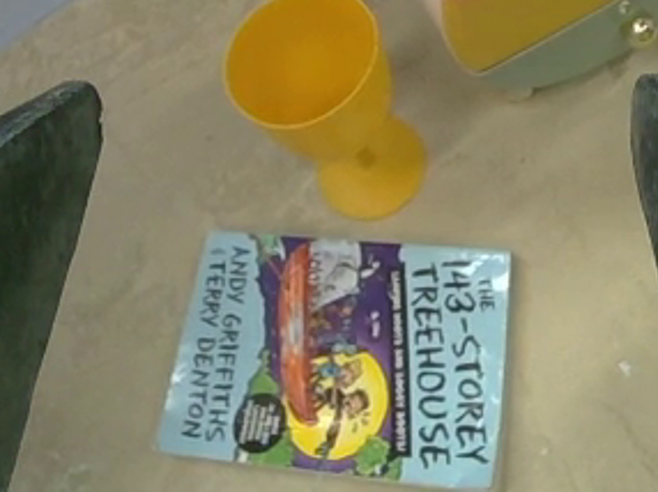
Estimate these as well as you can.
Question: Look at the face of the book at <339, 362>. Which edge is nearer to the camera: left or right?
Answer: Right

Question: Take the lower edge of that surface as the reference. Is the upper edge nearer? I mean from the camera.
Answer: No

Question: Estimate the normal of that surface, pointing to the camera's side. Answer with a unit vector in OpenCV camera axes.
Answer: [-0.26, -0.32, -0.91]

